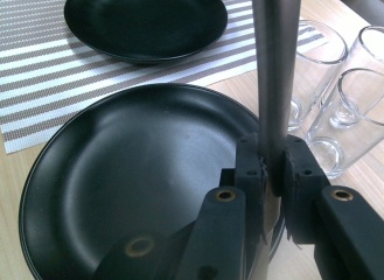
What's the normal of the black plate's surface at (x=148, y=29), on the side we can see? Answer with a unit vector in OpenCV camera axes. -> x=0.00, y=-0.54, z=-0.84
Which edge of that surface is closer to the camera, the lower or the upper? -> the lower edge
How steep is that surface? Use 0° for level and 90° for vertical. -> 1°
